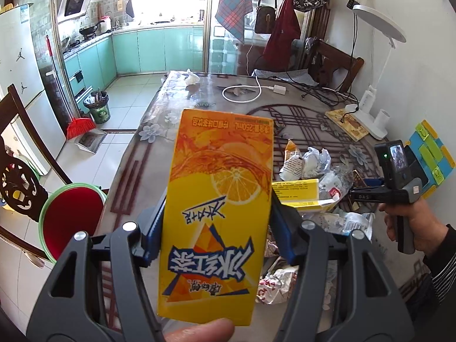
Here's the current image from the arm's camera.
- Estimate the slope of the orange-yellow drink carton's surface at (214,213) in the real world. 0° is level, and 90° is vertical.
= 27°
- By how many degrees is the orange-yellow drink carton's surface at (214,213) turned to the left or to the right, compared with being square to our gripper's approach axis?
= to the right by 2°
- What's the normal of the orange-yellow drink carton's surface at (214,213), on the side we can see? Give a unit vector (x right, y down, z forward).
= x=0.08, y=-0.18, z=-0.98
